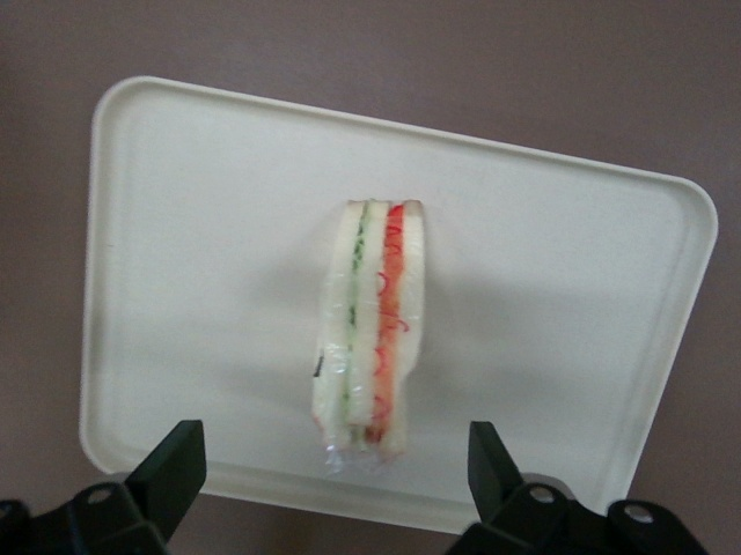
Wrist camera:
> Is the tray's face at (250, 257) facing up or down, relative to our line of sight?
Down.
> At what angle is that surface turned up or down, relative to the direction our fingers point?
Down by 3°.
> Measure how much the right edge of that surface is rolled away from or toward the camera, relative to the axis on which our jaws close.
Toward the camera by 1°.
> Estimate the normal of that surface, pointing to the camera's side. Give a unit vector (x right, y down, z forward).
(-0.01, 0.20, -0.98)
